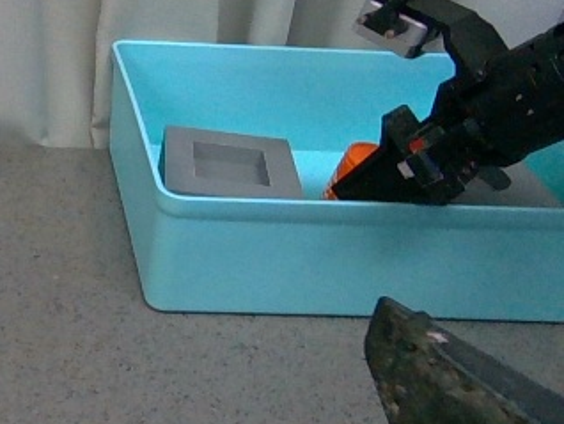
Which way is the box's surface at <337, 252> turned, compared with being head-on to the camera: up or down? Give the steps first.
Normal (right, down, forward): [0.27, 0.66, -0.70]
Result: Down.
